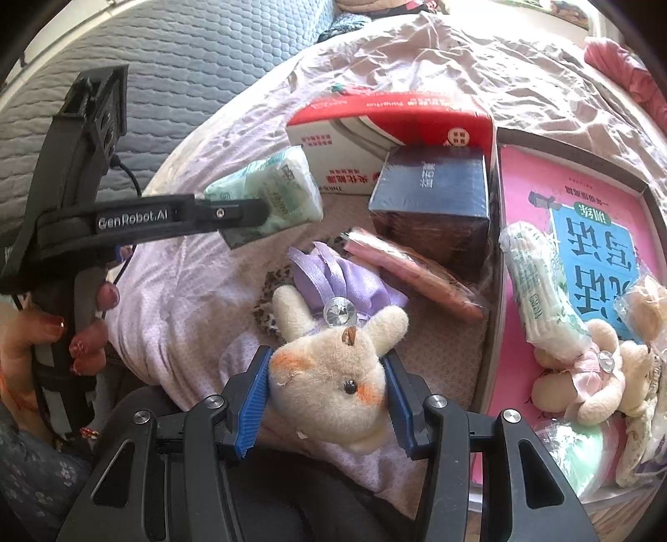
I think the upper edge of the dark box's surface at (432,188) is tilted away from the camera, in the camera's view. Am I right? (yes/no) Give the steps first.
Normal (right, down, forward): [-0.35, -0.52, -0.78]
Result: Yes.
